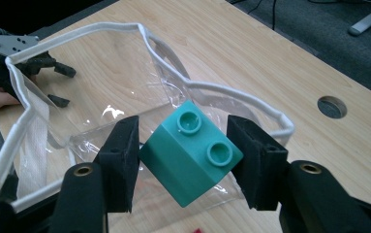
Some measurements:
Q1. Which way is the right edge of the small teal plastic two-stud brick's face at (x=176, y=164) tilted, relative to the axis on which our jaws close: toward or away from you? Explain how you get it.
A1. Normal (right, down, forward): [-0.35, 0.25, -0.90]
Line between the fingertips: [0.99, 0.01, 0.10]
Result: Toward me.

